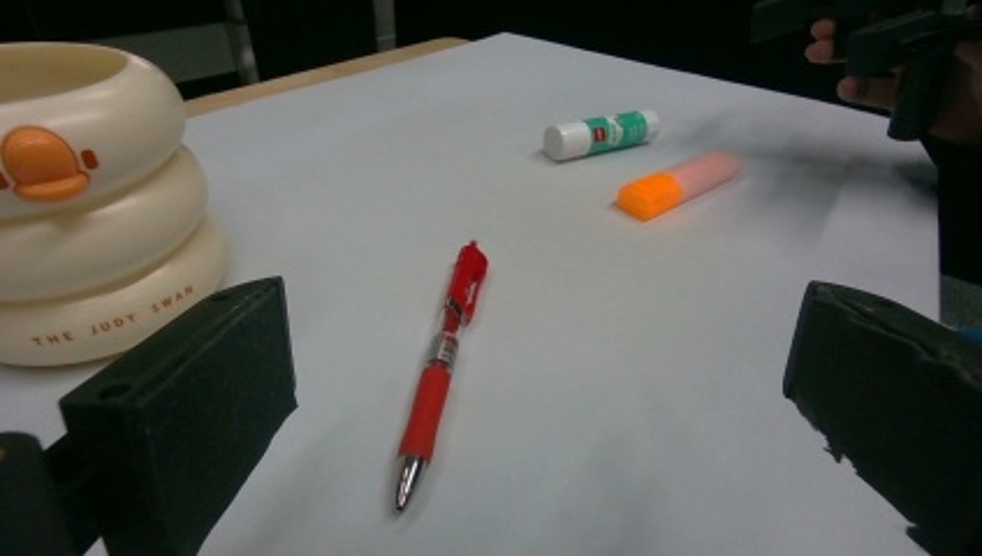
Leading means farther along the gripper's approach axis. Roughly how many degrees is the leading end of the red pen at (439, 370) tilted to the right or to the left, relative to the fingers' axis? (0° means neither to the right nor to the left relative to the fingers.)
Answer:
9 degrees right.
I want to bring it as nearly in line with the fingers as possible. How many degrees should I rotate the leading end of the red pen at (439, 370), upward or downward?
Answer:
Turn it 19 degrees down.
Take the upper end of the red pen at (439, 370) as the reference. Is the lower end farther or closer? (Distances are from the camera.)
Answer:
Closer.
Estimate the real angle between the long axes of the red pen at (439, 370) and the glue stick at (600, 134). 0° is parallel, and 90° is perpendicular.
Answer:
52 degrees.
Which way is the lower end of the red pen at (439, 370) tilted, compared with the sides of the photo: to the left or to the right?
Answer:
Left.
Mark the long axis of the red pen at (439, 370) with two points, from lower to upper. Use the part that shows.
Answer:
(397, 510) and (478, 243)
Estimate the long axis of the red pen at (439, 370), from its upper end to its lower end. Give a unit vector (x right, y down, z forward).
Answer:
[-0.14, 0.59, -0.80]
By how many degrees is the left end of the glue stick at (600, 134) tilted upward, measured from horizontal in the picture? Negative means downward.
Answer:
-10
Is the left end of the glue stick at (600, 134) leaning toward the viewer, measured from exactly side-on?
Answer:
Yep.
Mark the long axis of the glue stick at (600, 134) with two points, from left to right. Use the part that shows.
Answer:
(544, 145) and (659, 124)
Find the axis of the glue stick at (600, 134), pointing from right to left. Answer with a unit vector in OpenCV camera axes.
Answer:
[-0.87, 0.26, -0.42]
